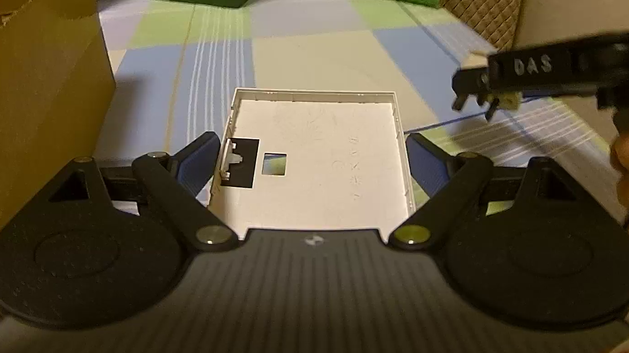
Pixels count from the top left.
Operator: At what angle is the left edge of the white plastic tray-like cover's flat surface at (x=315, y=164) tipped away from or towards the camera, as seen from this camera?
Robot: Away from the camera by 2 degrees.
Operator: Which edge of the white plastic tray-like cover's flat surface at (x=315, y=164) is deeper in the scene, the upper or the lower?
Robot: The upper edge.
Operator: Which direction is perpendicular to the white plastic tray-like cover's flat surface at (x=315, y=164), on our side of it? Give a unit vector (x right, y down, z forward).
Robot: x=-0.04, y=-0.45, z=-0.89
